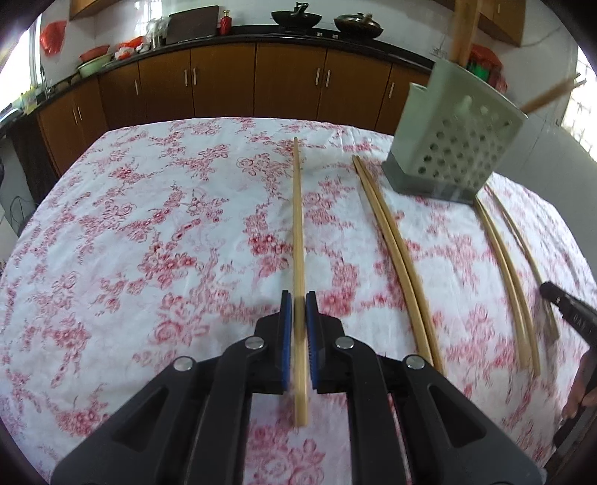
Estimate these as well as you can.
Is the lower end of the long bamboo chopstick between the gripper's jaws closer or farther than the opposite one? Closer
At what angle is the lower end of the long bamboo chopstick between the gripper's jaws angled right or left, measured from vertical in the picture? 1 degree right
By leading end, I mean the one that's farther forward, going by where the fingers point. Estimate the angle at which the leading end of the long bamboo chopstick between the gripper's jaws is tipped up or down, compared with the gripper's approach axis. 36 degrees up
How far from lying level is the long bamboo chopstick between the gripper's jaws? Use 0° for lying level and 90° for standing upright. 1 degree
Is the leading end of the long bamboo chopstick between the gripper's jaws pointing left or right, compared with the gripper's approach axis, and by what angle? 1 degree left
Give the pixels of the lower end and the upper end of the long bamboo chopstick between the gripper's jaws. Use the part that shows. (x=301, y=426) and (x=295, y=137)
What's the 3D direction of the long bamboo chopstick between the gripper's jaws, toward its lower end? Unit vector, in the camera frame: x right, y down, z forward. x=0.02, y=0.78, z=-0.63
